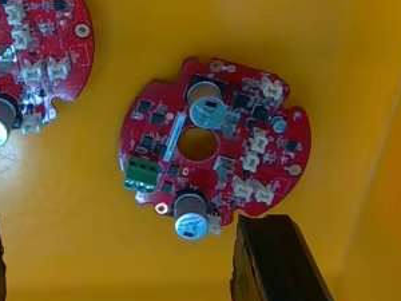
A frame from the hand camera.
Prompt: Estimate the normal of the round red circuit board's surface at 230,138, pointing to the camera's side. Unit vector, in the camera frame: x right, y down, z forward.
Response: x=0.07, y=0.58, z=-0.81

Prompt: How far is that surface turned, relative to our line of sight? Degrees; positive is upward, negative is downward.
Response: -34

